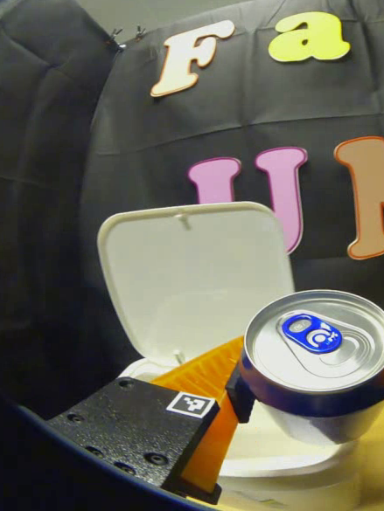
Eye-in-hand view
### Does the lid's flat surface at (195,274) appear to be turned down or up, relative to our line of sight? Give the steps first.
Normal (right, down, forward): x=-0.30, y=0.28, z=-0.91
Result: down

